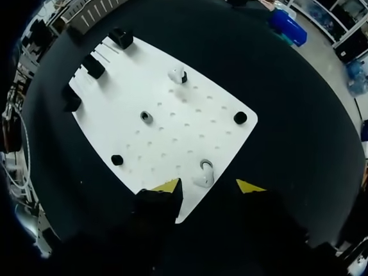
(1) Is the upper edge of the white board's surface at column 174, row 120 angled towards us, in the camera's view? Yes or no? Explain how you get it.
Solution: Normal (right, down, forward): [-0.10, -0.09, -0.99]
Result: no
